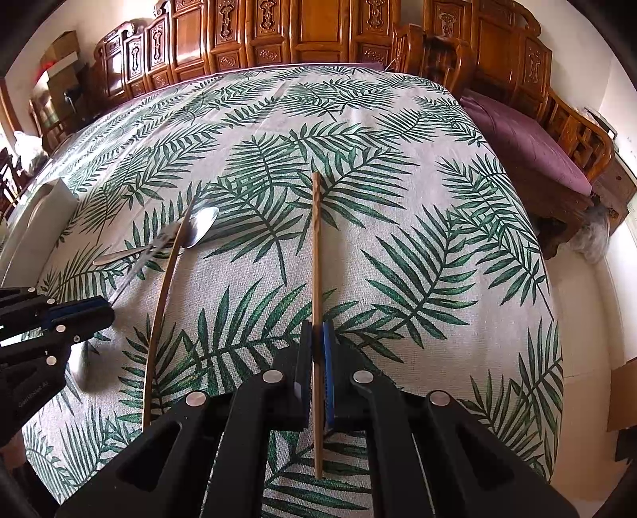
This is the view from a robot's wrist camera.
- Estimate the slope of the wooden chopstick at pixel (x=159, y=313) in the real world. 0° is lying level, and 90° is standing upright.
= 0°
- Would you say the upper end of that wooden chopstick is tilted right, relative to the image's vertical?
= yep
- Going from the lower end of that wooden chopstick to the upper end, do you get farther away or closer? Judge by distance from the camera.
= farther away
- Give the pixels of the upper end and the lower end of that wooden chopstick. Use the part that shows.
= (x=195, y=198) and (x=146, y=432)
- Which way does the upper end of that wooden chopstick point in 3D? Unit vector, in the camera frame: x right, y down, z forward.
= (-0.01, -0.85, 0.53)
